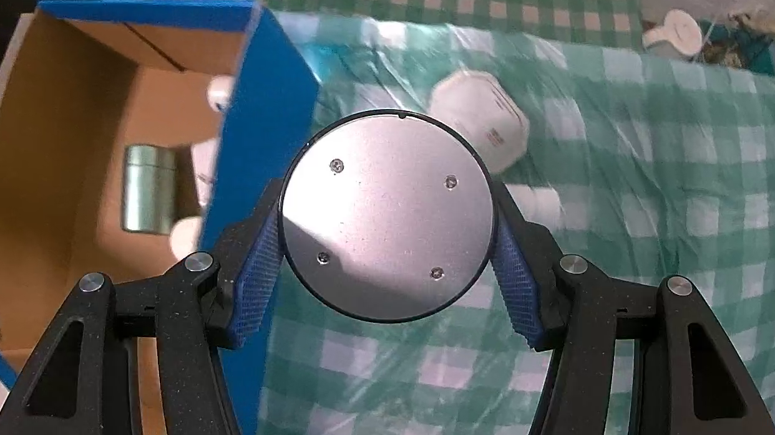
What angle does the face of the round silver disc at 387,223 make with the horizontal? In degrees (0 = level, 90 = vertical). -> 9°
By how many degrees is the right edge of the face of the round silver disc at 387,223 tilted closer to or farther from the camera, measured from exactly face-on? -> Closer by 1°
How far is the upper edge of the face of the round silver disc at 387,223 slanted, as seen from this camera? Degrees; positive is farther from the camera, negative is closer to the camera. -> -7
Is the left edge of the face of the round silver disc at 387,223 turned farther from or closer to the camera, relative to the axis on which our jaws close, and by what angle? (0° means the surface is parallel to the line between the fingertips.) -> Farther by 1°
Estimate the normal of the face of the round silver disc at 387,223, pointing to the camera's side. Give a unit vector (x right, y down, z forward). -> [-0.02, 0.10, -0.99]
